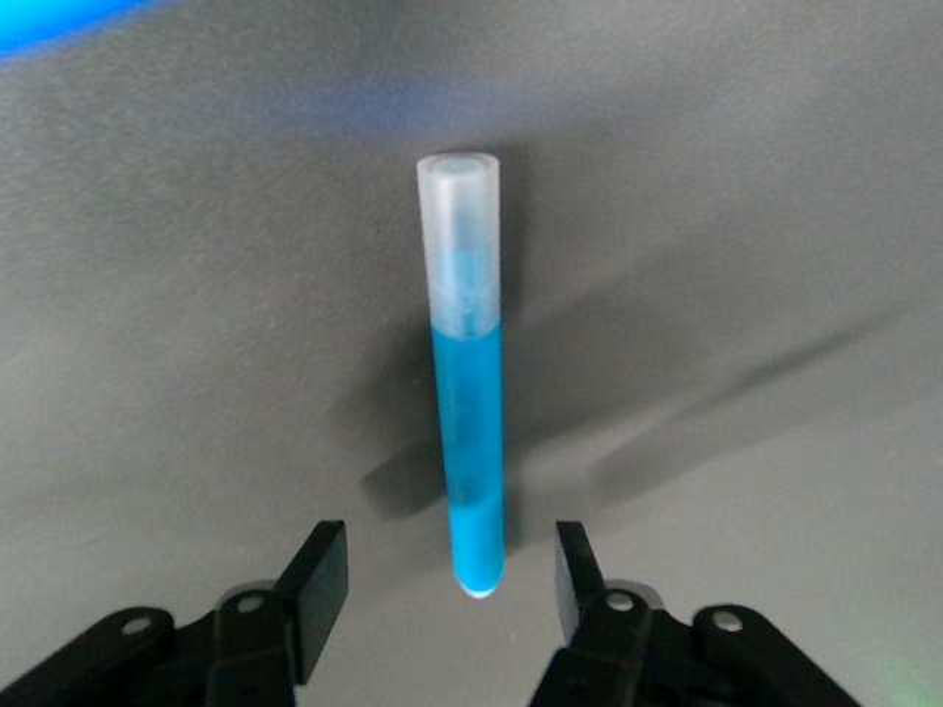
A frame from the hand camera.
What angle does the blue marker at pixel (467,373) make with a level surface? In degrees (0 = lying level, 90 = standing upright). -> 1°
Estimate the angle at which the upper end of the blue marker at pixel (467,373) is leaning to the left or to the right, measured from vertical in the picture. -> 3° left
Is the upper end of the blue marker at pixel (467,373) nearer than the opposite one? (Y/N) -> Y
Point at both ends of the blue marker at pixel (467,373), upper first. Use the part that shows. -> (456,154) and (479,597)
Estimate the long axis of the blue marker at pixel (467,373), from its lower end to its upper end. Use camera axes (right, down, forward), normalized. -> (-0.04, -0.83, -0.55)
